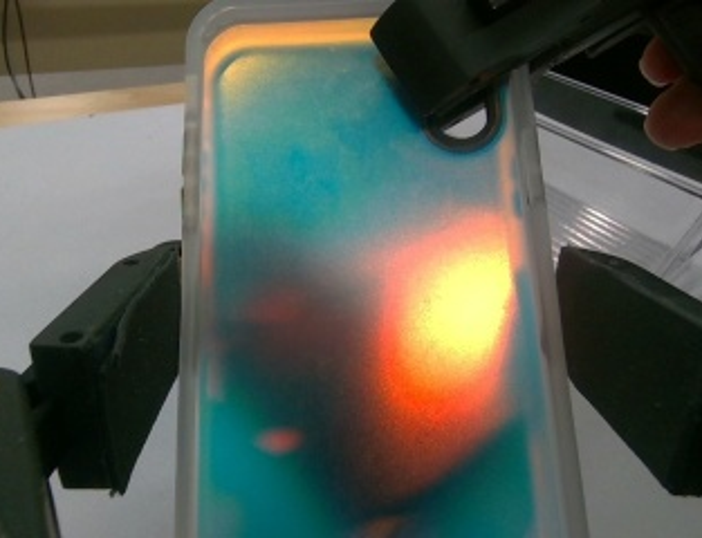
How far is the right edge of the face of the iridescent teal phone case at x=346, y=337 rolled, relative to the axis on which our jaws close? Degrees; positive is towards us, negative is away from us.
1
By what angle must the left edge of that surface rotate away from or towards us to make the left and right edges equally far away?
Turn it away from us by 3°.
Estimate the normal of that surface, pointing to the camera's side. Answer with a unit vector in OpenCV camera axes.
[0.06, -0.27, -0.96]
